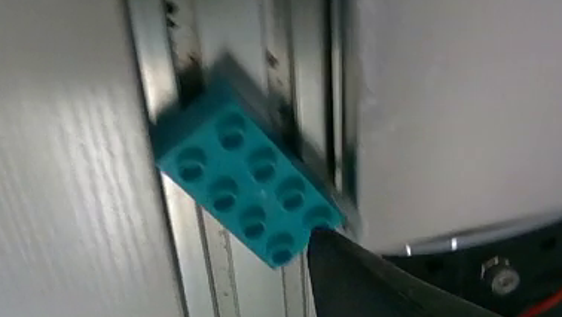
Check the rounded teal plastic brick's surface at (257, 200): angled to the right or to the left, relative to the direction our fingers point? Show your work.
Normal (right, down, forward): x=0.30, y=0.44, z=-0.85
Fingers: x=-0.12, y=-0.76, z=0.64
Result: to the right
